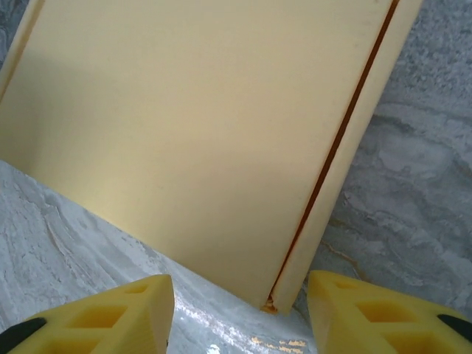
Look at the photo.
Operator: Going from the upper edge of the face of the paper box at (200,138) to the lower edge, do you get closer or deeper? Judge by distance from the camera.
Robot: Closer.
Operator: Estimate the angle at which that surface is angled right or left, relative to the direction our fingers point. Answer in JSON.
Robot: {"direction": "left", "degrees": 21}
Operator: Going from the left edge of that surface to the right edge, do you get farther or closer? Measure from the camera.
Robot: Closer.
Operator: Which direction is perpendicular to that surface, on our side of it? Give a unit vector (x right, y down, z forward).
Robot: [-0.31, -0.10, -0.94]
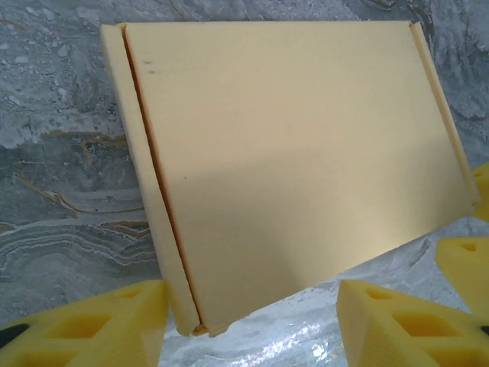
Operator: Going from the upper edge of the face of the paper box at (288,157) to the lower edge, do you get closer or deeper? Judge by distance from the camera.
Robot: Closer.
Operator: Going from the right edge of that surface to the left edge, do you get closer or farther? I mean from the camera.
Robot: Closer.
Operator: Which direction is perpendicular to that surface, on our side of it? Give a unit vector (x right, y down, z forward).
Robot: [0.34, -0.18, -0.92]
